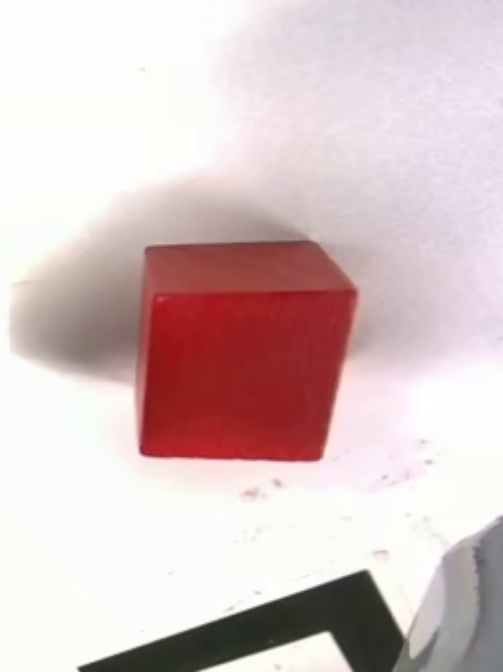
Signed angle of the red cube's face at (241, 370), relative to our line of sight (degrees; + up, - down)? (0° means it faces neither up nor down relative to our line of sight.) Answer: -23
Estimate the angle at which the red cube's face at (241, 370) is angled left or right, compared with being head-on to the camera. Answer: right by 9°
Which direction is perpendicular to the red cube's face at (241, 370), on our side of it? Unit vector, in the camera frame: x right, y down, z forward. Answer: x=0.15, y=0.35, z=-0.92
